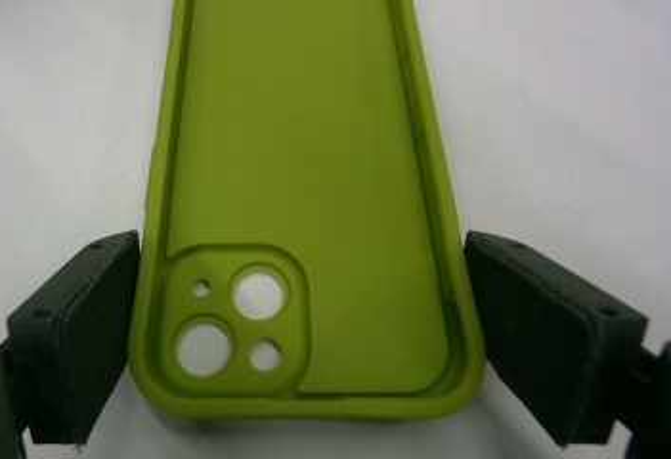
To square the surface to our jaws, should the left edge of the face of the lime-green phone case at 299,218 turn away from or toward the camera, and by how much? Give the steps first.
Normal (right, down, forward): x=0.16, y=-0.39, z=-0.91
Line between the fingertips: x=0.98, y=0.01, z=0.17
Result: 0°
